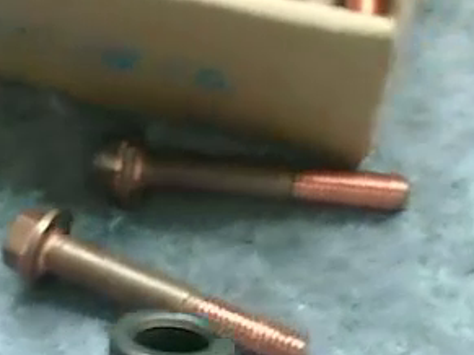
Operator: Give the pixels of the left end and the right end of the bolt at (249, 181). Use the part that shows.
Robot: (93, 167) and (408, 194)
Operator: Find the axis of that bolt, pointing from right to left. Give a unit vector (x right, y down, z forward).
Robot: x=-1.00, y=-0.09, z=0.04
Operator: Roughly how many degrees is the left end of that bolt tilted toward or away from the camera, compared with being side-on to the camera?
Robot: 1 degree away.
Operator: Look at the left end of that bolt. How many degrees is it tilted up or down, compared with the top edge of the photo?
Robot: 5 degrees up.
